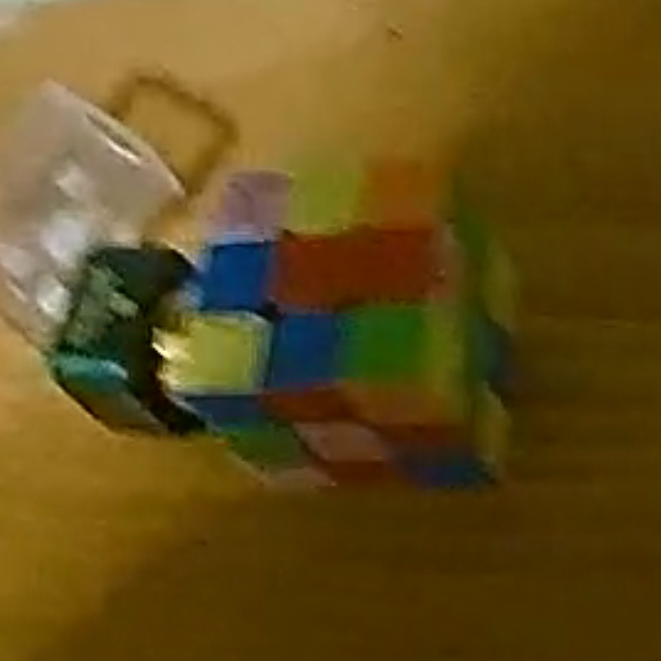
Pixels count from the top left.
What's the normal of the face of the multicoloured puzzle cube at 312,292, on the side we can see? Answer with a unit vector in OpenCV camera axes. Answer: [-0.35, -0.45, -0.82]
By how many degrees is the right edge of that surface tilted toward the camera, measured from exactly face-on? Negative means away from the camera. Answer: 24
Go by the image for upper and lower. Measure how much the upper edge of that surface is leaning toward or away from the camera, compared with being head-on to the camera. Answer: 30 deg away from the camera
